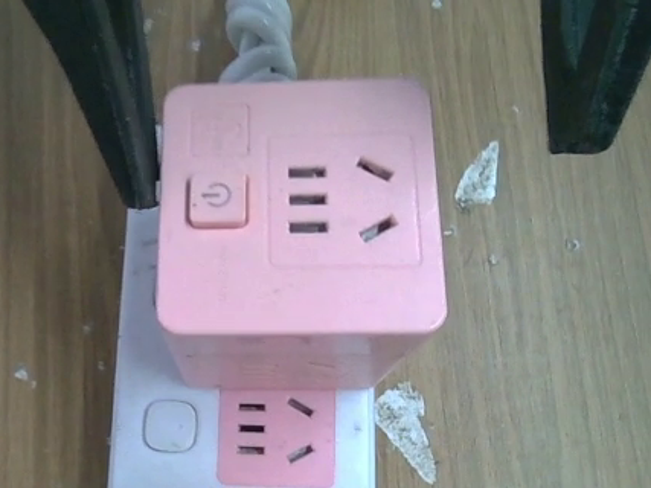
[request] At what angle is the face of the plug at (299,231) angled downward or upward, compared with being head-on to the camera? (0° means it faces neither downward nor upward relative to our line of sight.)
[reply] upward by 26°
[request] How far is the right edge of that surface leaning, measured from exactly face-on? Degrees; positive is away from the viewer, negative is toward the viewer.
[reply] 5
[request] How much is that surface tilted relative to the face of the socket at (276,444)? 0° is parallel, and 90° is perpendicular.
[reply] 1°
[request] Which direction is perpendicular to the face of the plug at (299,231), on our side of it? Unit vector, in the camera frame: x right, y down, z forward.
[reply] x=0.12, y=-0.41, z=-0.90
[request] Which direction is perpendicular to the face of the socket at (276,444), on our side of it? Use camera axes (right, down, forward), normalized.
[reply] x=0.11, y=-0.42, z=-0.90
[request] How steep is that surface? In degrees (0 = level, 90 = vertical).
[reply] 1°
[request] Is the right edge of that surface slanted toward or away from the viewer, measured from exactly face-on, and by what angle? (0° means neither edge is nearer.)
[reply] away from the viewer by 3°
